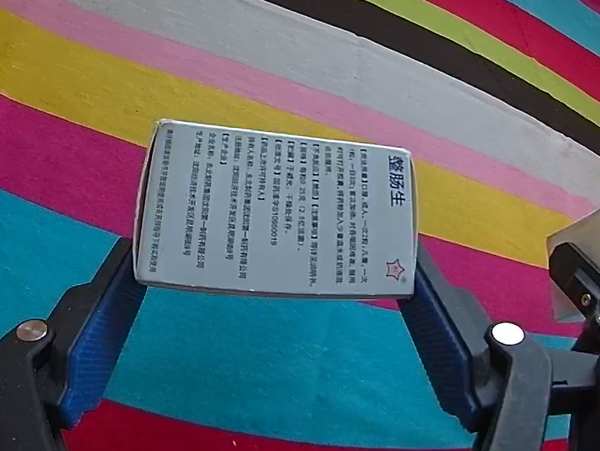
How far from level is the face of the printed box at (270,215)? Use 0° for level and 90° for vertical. 14 degrees
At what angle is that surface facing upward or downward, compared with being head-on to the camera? 11 degrees up
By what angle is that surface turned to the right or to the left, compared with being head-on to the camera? 8 degrees right
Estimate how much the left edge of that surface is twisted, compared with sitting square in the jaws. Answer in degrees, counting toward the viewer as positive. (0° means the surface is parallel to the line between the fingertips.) 7
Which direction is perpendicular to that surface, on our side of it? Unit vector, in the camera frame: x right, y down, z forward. [0.20, -0.17, -0.97]
